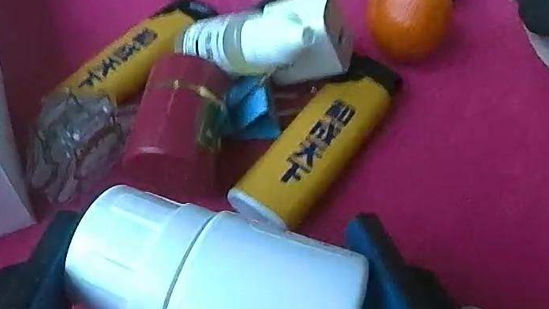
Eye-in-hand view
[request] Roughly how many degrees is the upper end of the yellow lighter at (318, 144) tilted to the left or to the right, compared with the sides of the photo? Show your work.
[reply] Ends: upper (384, 63); lower (250, 223)
Result: 40° right
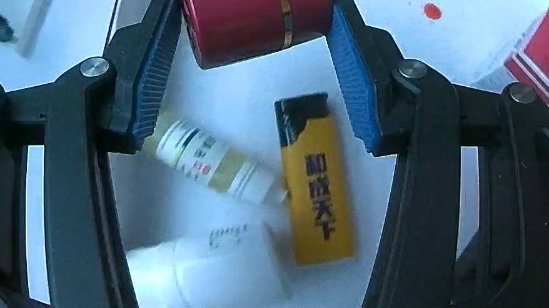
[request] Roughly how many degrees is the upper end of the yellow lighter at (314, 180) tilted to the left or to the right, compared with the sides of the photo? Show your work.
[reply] Ends: upper (304, 95); lower (323, 262)
Result: 6° left
